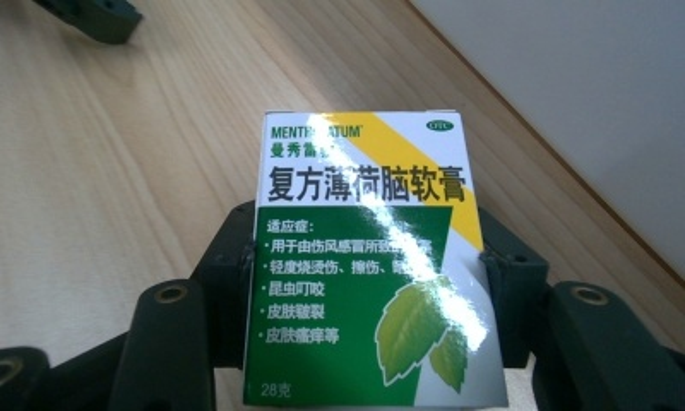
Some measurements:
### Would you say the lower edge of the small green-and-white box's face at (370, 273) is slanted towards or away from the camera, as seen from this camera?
Towards.

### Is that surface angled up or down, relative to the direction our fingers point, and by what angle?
Up by 42°.

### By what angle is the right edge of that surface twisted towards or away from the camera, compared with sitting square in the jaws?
Towards by 2°.

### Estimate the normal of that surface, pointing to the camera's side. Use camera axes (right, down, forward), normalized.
(0.03, -0.41, -0.91)

